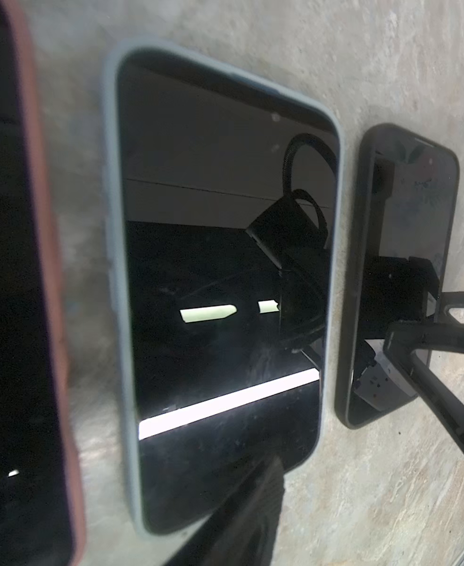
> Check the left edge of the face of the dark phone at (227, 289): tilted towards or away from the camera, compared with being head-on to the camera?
Towards
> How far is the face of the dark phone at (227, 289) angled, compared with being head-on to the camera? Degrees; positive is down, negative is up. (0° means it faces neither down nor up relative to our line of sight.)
14
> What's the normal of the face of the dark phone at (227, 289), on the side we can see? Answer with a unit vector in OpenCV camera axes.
(0.37, 0.21, -0.91)
